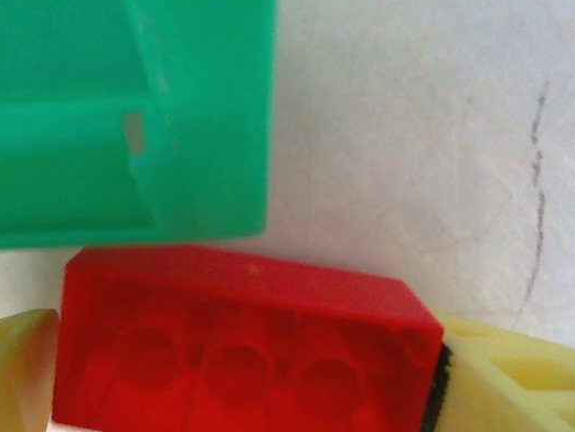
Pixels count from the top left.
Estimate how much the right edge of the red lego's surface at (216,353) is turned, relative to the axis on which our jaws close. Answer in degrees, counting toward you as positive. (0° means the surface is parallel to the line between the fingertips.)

3

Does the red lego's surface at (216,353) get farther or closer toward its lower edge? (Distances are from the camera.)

farther

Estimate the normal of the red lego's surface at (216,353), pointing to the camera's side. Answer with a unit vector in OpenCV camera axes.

(0.09, 0.17, -0.98)

